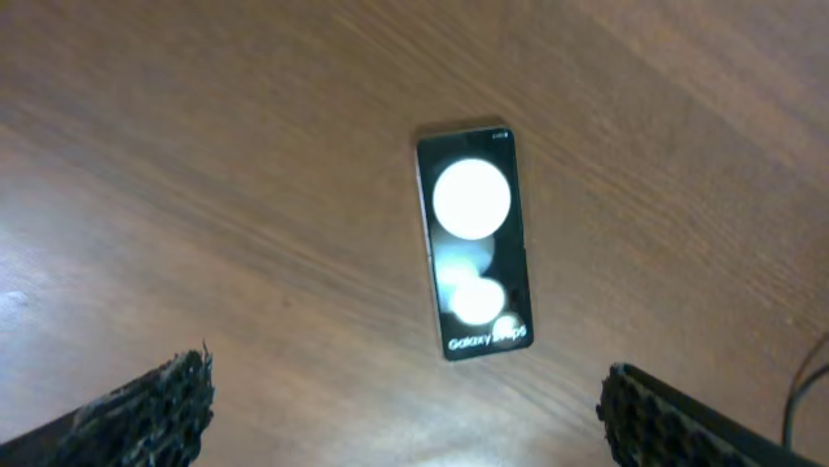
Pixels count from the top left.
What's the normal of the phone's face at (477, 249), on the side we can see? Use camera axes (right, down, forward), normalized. [0.14, 0.10, -0.99]
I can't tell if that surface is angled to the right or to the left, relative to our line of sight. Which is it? Right
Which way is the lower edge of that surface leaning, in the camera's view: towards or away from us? Away
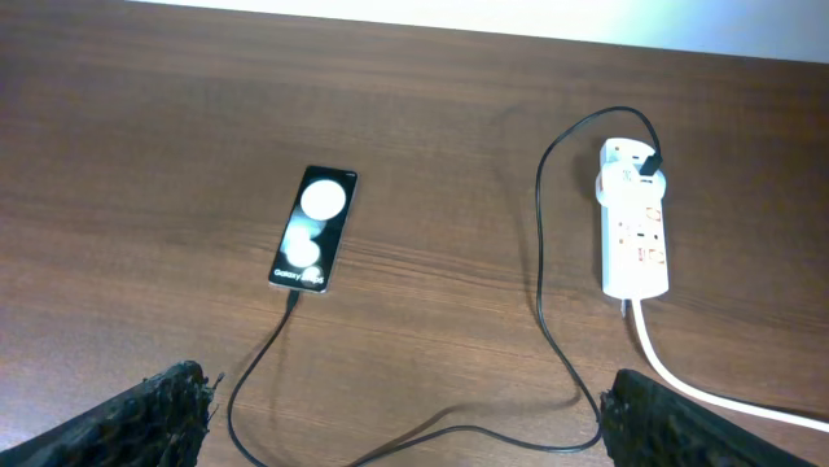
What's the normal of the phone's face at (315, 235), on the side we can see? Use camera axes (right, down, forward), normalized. [-0.01, -0.42, -0.91]
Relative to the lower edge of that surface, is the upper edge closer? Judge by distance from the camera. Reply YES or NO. NO
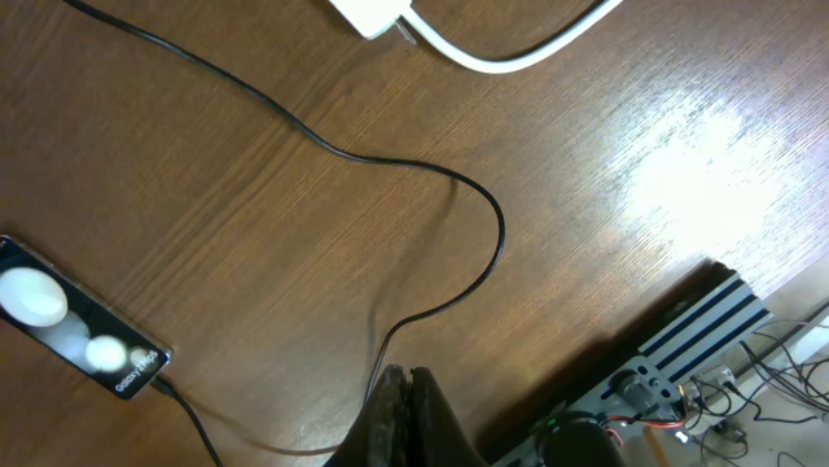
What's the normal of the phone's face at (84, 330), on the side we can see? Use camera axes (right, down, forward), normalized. [0.03, 0.32, -0.95]
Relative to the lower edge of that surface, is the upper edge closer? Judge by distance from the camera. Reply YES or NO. YES
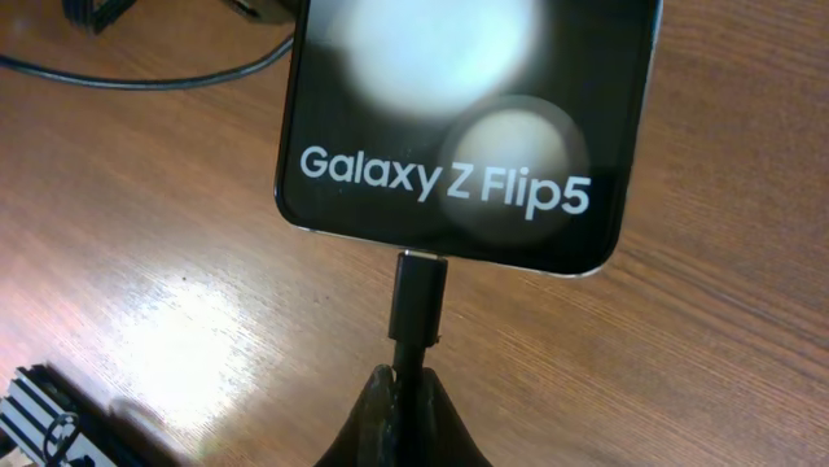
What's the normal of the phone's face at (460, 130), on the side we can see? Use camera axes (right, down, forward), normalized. [-0.26, 0.00, -0.97]
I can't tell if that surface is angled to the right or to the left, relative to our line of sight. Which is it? Left
